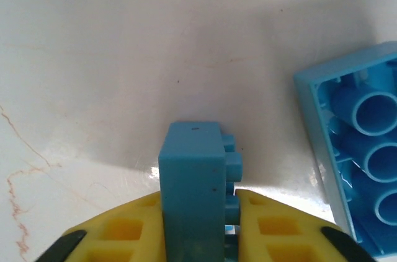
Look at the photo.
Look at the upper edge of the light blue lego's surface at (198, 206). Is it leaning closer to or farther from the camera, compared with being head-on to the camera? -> closer
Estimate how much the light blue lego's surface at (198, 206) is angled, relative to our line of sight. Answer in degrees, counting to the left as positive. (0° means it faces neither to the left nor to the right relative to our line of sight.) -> 3
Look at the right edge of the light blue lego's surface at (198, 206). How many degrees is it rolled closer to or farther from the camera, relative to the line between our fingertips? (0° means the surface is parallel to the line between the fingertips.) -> closer by 1 deg
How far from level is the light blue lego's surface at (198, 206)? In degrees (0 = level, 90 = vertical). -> 5 deg
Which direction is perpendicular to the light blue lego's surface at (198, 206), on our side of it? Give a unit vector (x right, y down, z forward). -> x=-0.04, y=0.33, z=-0.94
